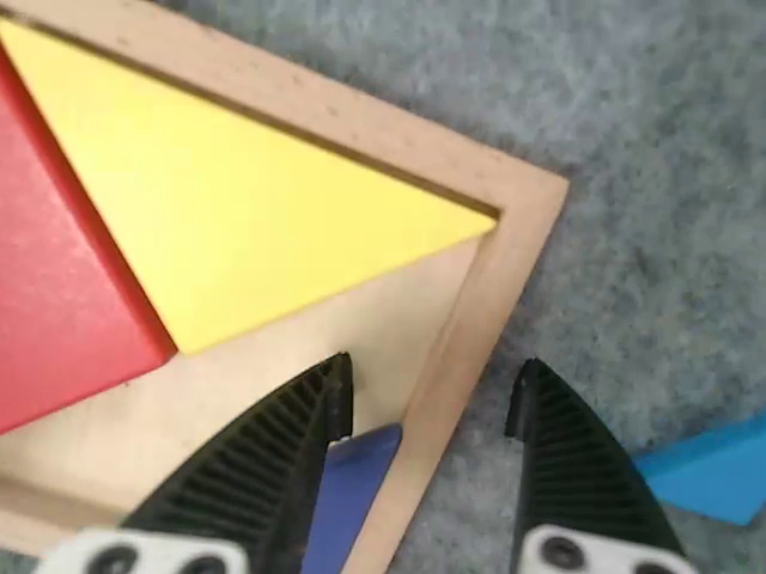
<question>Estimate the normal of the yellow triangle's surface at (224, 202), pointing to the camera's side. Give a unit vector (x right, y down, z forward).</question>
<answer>x=0.00, y=0.32, z=-0.95</answer>
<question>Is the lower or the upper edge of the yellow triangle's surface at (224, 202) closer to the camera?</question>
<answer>upper</answer>
